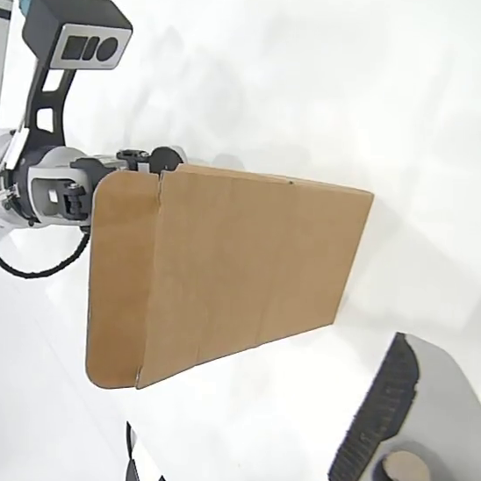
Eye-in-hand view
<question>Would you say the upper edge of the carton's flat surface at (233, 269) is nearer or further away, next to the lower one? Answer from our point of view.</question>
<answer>nearer</answer>
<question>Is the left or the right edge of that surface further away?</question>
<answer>the right edge</answer>
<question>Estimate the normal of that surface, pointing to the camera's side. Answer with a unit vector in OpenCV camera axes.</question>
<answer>x=0.75, y=0.25, z=-0.61</answer>
